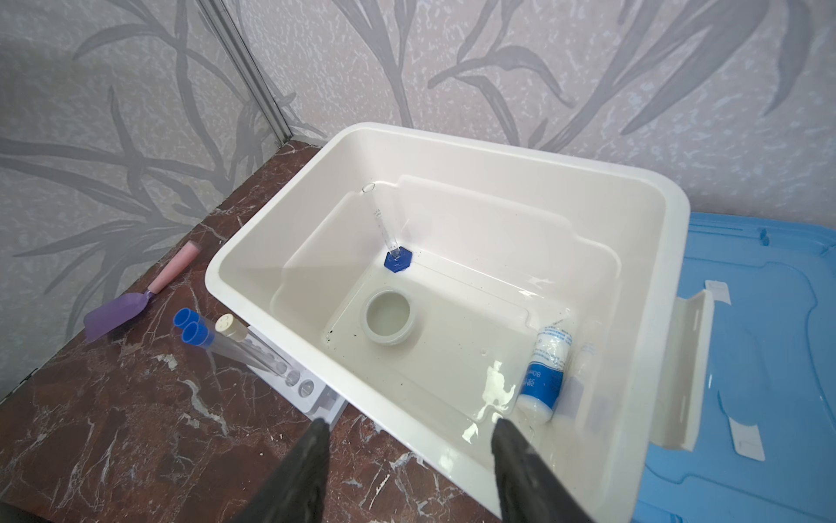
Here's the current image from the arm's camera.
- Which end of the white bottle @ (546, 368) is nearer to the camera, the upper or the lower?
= The lower end
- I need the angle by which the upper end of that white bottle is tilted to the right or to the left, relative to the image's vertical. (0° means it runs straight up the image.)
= To the right by 16°
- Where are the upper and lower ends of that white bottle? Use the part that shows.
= (562, 314) and (529, 424)
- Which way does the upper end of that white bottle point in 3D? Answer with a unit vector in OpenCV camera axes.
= [0.47, -0.76, 0.45]
